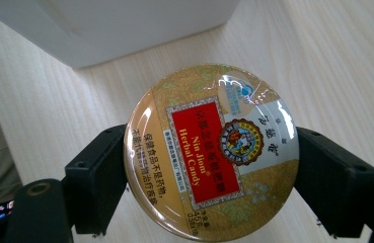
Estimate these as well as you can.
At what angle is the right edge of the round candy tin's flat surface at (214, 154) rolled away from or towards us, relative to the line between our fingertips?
Away by 3°.
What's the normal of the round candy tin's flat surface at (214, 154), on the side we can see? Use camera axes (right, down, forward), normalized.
x=0.06, y=-0.07, z=-1.00
